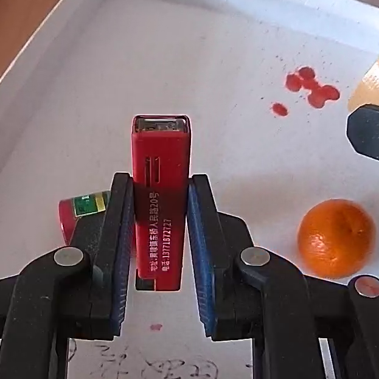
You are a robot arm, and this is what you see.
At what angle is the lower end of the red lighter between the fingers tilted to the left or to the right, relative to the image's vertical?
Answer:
2° to the left
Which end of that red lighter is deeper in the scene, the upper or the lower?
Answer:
The lower end
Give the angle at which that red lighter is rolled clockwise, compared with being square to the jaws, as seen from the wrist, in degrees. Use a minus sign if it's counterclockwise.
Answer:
1
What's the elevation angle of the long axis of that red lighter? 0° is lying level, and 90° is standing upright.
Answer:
56°
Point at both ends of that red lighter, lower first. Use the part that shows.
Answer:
(x=156, y=292) and (x=162, y=114)
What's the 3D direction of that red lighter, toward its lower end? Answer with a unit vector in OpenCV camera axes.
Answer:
[-0.06, 0.86, 0.50]
